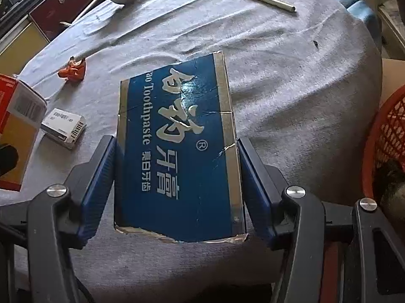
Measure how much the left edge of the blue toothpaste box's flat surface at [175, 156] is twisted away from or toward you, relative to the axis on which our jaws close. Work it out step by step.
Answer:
Normal (right, down, forward): (-0.17, -0.30, -0.94)
Line between the fingertips: (0.99, -0.02, 0.12)
Result: Away from me by 16°.
